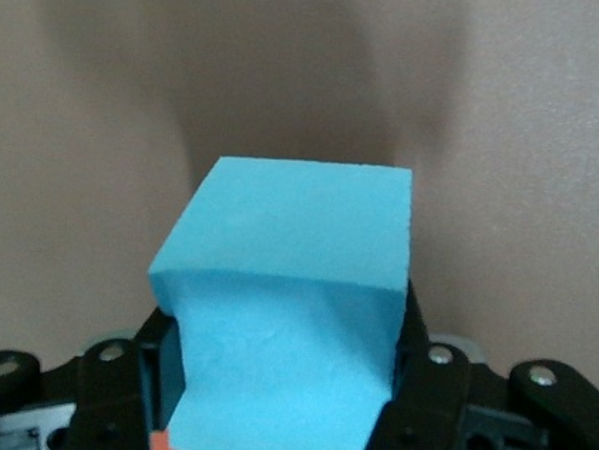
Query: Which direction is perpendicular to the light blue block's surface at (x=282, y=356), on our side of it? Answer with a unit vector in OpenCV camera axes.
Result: (-0.17, 0.48, -0.86)
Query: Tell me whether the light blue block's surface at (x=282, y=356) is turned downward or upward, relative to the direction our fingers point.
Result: down
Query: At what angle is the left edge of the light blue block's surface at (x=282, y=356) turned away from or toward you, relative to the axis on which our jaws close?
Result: 7 degrees away
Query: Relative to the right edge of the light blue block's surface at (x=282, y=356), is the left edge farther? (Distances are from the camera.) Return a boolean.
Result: true
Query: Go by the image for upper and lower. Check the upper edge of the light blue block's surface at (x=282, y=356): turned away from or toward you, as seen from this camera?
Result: toward
